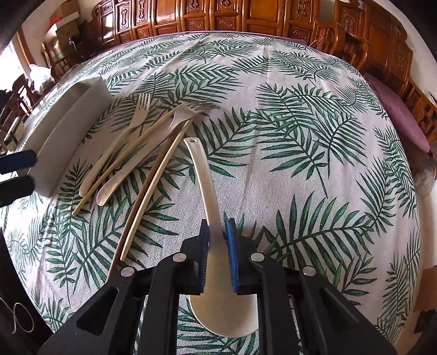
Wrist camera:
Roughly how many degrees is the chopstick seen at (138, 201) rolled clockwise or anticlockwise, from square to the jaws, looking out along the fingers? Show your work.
Ends: upper (179, 124); lower (108, 282)
Axis, lower to upper (right, down, forward): [0.29, -0.84, 0.45]
Fingers: [-0.01, -0.22, 0.98]
Result: Clockwise by 22 degrees.
